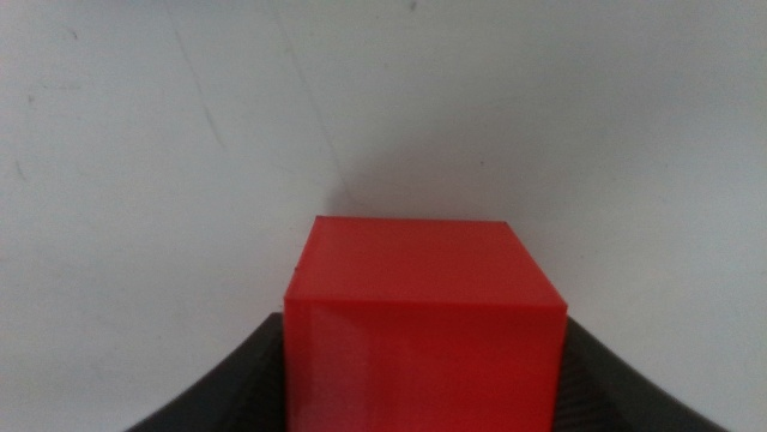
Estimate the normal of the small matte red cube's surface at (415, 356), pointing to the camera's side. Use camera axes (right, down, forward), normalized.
[0.05, 0.26, -0.97]
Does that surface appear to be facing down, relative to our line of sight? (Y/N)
Y
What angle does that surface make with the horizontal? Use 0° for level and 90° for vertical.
4°
